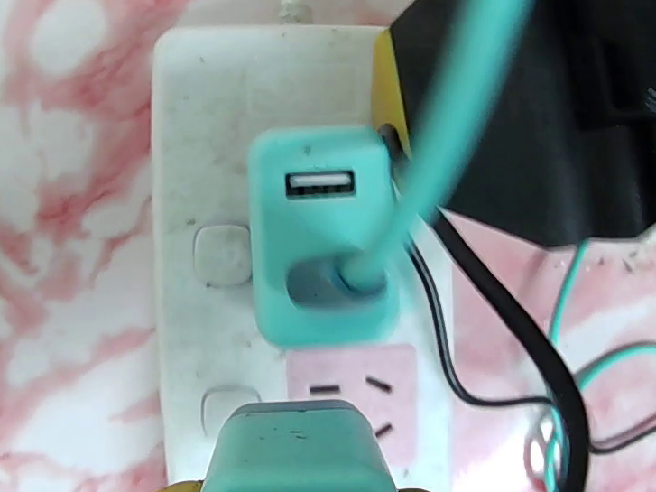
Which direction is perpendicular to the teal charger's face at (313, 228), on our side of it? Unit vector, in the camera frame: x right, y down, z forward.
[-0.09, 0.11, -0.99]
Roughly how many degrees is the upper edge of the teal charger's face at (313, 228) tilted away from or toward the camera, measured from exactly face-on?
5° toward the camera
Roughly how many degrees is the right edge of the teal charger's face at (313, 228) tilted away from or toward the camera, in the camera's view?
7° toward the camera
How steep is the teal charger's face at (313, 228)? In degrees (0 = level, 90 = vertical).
16°
